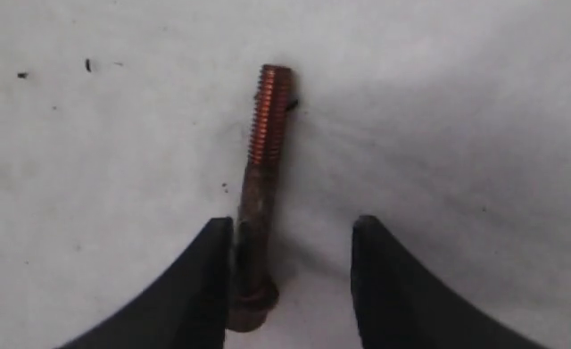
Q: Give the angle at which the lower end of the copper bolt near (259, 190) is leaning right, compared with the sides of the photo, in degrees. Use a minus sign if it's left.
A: -7
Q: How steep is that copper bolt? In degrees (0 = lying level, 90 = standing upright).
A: 4°
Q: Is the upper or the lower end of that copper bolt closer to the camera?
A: upper
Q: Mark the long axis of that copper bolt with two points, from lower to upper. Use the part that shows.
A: (242, 332) and (275, 65)
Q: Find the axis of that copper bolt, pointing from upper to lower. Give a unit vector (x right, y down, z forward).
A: x=-0.12, y=0.94, z=0.33
